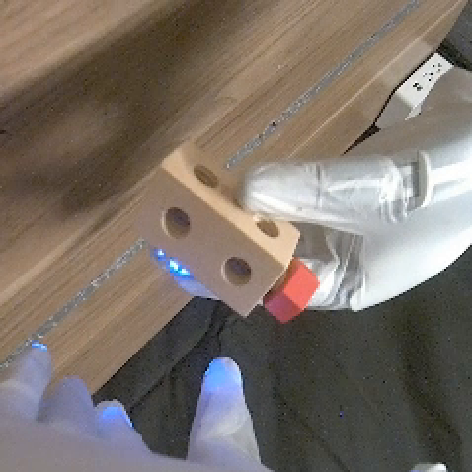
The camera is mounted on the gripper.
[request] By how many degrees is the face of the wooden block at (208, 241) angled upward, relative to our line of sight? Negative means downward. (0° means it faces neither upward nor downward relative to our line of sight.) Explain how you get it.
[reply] Normal (right, down, forward): [-0.24, 0.38, -0.89]
Result: -24
